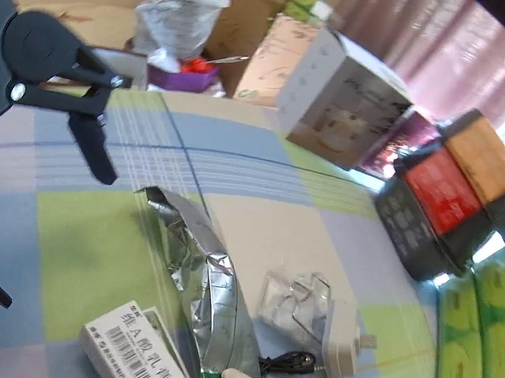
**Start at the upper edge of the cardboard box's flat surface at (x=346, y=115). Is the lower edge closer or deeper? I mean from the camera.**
Deeper

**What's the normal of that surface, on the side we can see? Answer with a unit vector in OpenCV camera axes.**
x=0.03, y=0.69, z=-0.72

